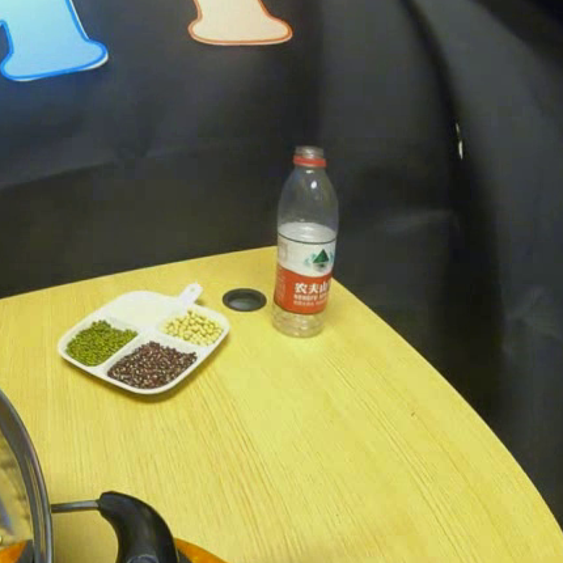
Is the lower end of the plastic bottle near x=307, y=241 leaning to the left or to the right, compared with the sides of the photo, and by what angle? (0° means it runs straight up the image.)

To the left by 5 deg

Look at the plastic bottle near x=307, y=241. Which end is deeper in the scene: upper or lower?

The lower end

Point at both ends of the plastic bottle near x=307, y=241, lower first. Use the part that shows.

x=295, y=336 and x=310, y=146

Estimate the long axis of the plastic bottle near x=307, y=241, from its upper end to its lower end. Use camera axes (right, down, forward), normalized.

[-0.11, 0.95, 0.30]

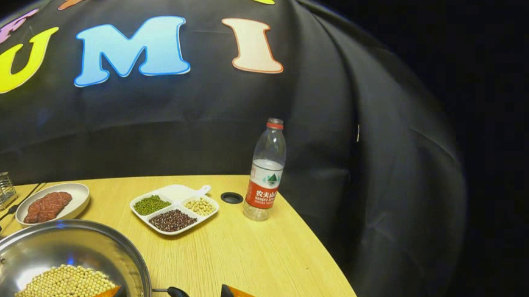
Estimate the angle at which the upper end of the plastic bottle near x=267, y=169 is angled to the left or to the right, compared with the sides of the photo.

To the right by 12 deg

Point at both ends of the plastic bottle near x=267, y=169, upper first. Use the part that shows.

x=275, y=118 and x=254, y=219

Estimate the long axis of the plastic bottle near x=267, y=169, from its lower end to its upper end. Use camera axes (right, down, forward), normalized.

[0.17, -0.98, -0.05]

